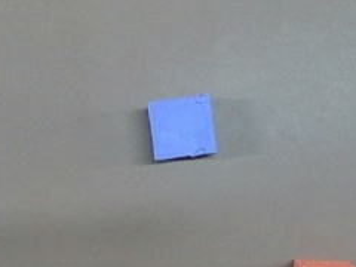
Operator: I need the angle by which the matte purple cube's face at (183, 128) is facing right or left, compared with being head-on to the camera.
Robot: 1 degree left.
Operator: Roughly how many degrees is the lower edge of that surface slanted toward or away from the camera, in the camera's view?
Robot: 2 degrees toward the camera.
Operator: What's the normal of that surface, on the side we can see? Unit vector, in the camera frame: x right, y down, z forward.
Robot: x=-0.02, y=-0.03, z=-1.00
